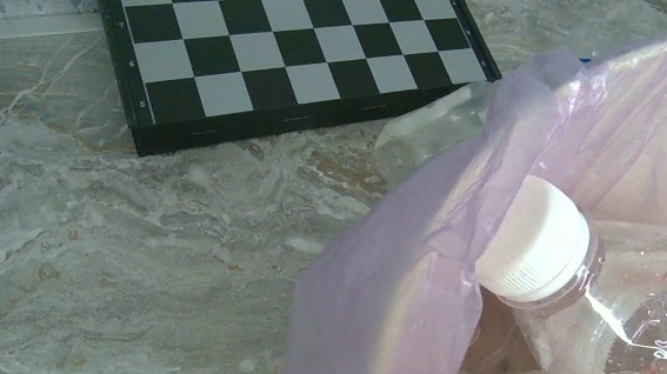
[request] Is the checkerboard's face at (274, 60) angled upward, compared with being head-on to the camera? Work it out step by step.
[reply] Normal (right, down, forward): (0.20, -0.48, -0.85)
Result: Yes.
